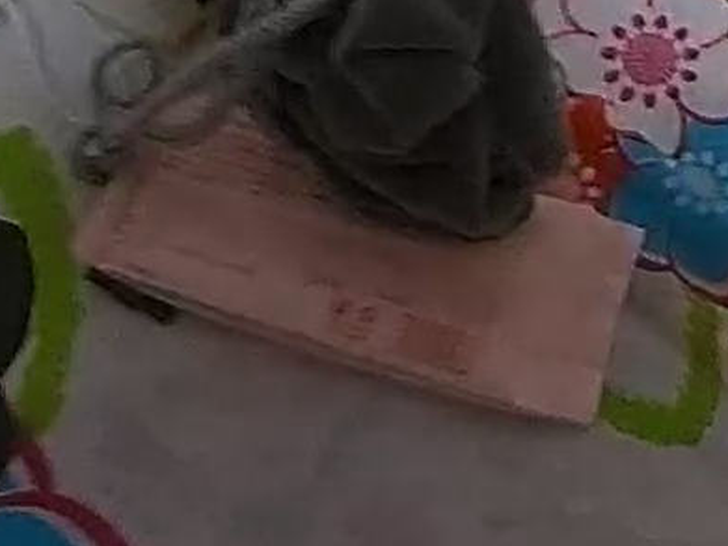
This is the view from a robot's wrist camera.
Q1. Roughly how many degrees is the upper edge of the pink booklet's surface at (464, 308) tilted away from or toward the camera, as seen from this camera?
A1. 15 deg away

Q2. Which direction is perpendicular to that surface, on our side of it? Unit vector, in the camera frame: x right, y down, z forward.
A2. x=-0.02, y=-0.30, z=-0.95

